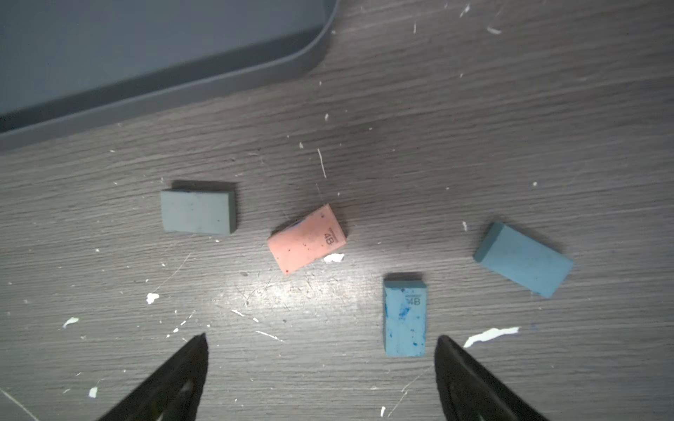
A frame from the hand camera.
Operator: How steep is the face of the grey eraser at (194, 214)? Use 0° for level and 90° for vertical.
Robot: 2 degrees
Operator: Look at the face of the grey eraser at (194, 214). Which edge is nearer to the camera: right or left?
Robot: right
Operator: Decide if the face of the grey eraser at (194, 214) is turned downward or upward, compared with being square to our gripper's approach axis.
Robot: up
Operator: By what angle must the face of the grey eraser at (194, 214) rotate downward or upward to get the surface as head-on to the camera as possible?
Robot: turn it up by 12 degrees
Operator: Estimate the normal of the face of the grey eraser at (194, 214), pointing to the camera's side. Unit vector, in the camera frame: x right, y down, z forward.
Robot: x=-0.08, y=0.16, z=-0.98
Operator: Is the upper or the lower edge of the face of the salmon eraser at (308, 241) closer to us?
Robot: upper
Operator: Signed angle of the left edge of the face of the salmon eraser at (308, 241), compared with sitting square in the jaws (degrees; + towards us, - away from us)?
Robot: -5
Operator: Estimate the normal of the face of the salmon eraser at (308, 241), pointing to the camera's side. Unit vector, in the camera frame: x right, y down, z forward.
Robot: x=-0.04, y=0.20, z=-0.98
